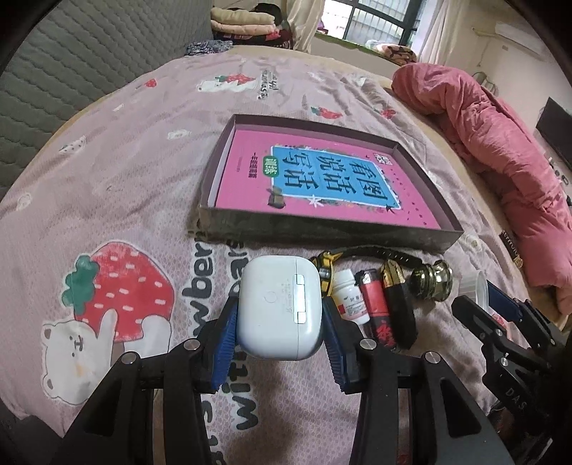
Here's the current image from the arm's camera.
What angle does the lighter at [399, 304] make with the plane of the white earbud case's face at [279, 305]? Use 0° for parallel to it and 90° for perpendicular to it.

10 degrees

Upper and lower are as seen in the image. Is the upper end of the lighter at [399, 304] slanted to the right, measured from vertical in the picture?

no

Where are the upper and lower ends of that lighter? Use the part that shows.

[389, 259] and [407, 348]

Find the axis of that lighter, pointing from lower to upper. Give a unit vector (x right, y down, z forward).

x=-0.12, y=-0.89, z=0.43

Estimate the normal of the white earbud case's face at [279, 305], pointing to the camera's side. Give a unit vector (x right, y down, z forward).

x=0.01, y=-0.59, z=-0.81

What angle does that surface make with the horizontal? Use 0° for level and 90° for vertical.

11 degrees

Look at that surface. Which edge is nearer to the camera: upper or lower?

lower

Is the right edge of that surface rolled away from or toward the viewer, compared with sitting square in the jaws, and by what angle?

1 degree toward

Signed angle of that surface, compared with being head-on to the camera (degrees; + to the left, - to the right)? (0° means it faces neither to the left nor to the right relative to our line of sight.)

1

